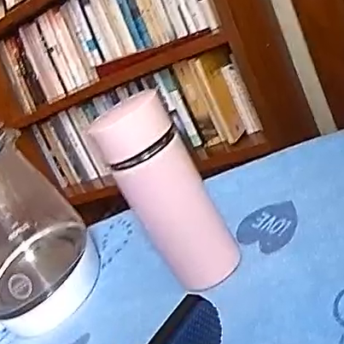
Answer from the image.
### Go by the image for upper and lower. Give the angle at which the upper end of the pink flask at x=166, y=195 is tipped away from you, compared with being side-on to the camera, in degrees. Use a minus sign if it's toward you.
-22

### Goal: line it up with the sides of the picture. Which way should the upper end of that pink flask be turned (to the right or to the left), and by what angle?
turn it to the right by 30°

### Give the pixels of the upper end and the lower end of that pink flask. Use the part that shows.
x=117, y=104 and x=220, y=283

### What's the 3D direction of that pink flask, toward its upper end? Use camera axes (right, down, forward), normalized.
[-0.46, -0.82, -0.33]

